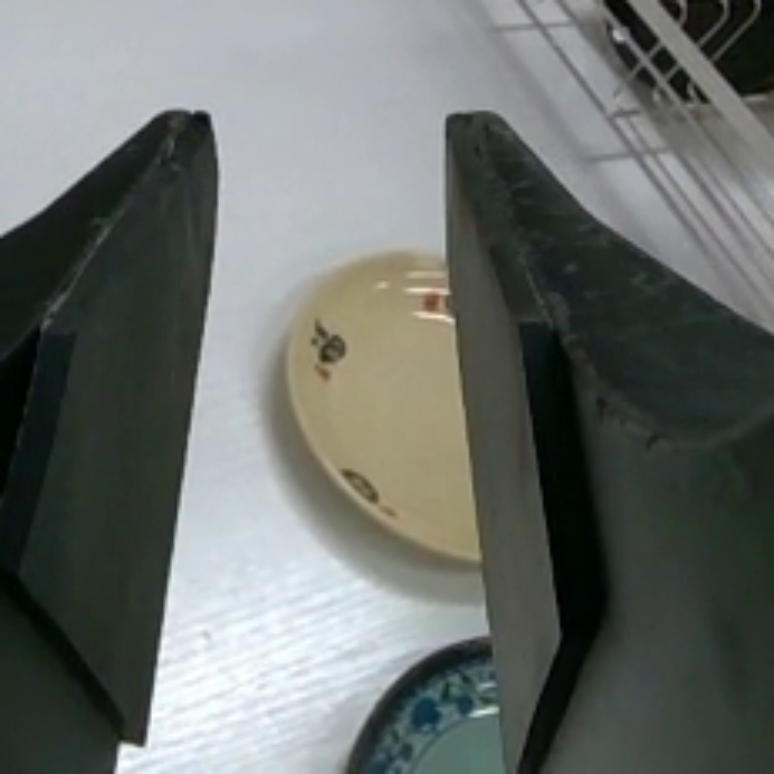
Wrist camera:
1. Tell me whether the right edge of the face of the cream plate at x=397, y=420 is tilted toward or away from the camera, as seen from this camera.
Away
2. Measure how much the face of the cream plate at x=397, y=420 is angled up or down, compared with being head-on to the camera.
35 degrees up
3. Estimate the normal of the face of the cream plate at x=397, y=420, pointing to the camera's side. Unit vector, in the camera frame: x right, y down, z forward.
(0.37, -0.55, -0.75)
